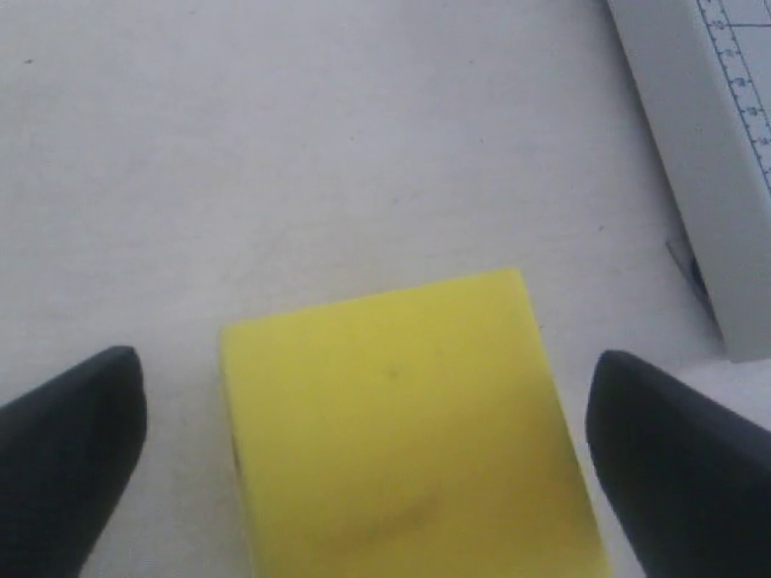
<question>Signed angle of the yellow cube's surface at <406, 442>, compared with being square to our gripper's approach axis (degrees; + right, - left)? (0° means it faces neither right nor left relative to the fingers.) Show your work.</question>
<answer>Normal (right, down, forward): [0.24, -0.27, -0.93]
Fingers: [-0.03, -0.39, 0.92]
Result: 14</answer>
